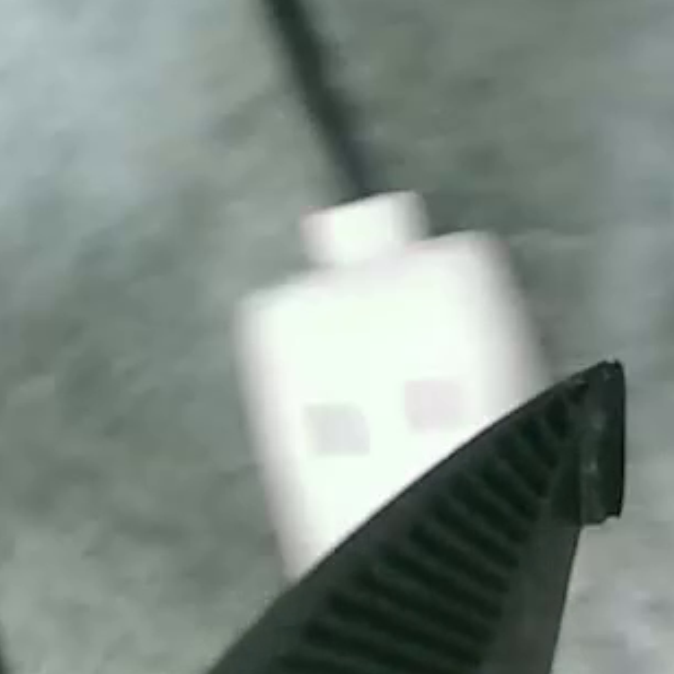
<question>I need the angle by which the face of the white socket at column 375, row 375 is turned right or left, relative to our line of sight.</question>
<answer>21 deg left</answer>
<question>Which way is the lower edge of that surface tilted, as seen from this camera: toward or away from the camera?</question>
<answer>Away from the camera</answer>
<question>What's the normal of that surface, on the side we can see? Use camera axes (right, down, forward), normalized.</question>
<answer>[-0.36, 0.36, -0.86]</answer>
